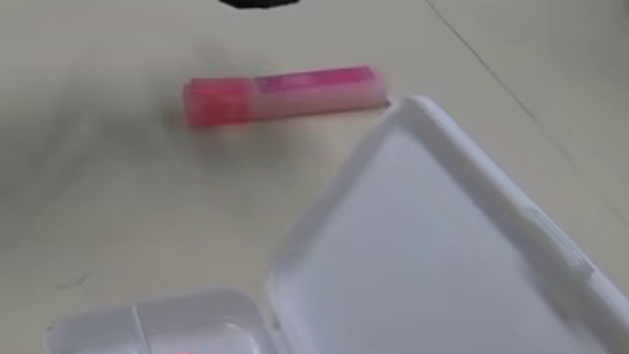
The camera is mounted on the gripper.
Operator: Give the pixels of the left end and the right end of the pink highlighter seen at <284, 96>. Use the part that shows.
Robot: <184, 105> and <388, 87>
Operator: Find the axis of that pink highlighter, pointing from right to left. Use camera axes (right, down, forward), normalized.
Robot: (-0.94, 0.06, -0.34)
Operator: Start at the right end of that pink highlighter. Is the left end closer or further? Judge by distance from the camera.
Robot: Closer.
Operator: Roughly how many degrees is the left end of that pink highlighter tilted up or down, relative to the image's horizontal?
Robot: Down by 5°.
